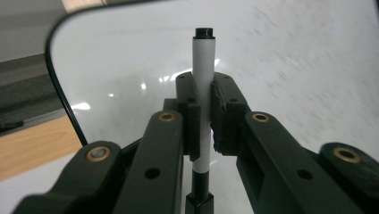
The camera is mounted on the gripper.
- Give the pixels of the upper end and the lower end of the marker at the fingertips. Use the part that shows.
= (205, 28) and (204, 201)
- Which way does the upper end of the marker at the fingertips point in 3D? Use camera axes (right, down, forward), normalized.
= x=-0.01, y=-0.98, z=-0.22
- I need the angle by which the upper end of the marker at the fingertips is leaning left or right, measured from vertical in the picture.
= 0°
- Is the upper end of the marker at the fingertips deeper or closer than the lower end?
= closer
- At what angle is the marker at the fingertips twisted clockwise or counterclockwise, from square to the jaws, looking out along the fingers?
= counterclockwise by 1°
